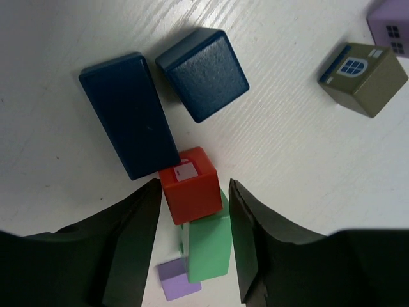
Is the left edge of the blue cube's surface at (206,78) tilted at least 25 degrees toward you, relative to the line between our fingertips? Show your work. Normal (right, down, forward): x=0.27, y=0.47, z=-0.84
Line between the fingertips: x=1.00, y=0.01, z=0.00
Result: No
